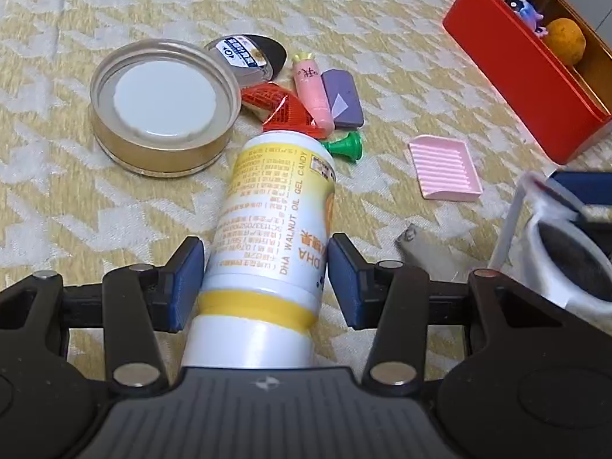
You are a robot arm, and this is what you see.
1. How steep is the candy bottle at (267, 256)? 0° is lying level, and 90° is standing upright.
1°
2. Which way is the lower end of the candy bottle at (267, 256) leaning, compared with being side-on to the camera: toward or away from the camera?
Toward
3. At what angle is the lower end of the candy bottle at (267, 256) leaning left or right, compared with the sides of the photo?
10° left
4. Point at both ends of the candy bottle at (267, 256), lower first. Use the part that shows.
(245, 381) and (289, 130)
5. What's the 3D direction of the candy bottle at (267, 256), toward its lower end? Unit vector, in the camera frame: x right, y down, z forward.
x=-0.10, y=0.86, z=-0.50
